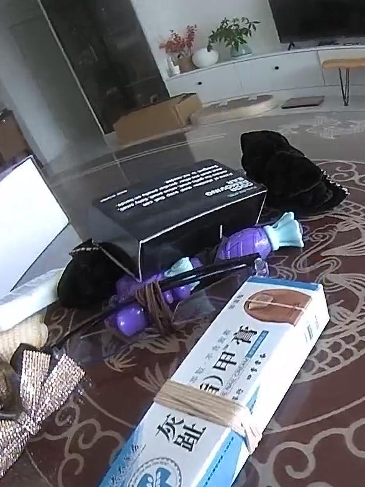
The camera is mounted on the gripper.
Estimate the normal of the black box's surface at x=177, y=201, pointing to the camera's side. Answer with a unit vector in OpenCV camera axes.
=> [0.02, -0.79, -0.61]
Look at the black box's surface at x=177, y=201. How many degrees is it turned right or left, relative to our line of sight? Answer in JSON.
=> {"direction": "right", "degrees": 3}
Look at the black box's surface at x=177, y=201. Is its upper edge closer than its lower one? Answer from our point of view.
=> no
